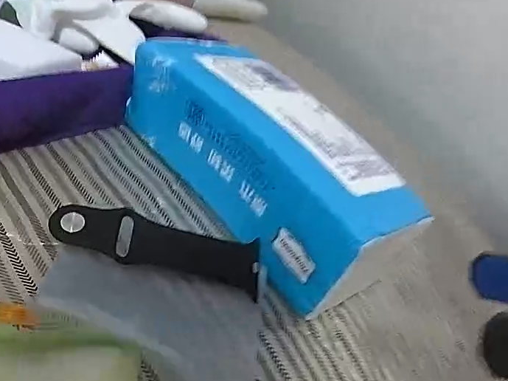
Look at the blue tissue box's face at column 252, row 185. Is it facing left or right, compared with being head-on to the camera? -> Left.
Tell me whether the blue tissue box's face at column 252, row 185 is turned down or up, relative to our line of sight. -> Down.
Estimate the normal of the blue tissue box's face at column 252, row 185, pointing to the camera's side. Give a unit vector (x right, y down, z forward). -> x=-0.67, y=0.20, z=-0.71
